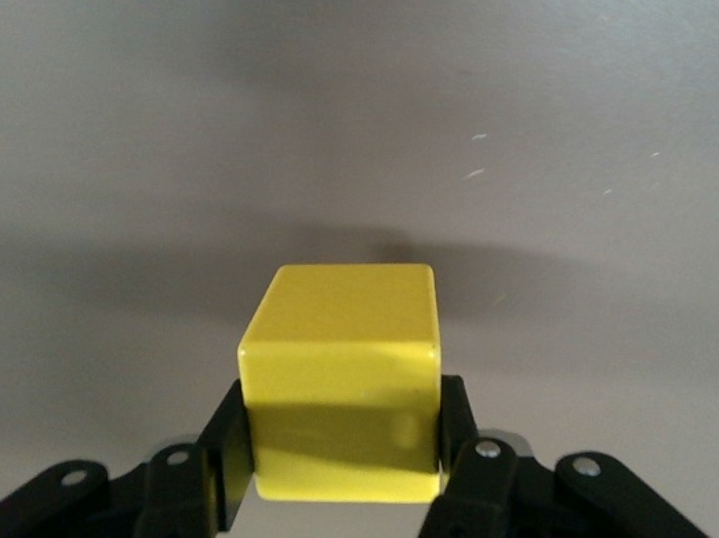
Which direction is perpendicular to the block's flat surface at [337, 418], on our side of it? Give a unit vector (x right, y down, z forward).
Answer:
[-0.08, 0.37, -0.93]
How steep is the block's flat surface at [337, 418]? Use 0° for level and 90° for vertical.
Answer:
8°
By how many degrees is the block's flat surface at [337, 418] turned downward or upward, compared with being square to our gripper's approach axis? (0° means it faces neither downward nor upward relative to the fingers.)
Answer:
9° down
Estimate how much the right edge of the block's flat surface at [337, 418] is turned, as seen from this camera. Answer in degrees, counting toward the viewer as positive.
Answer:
8
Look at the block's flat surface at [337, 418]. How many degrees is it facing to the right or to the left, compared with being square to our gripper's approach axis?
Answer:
3° left
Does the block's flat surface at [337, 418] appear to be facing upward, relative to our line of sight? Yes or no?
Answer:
no
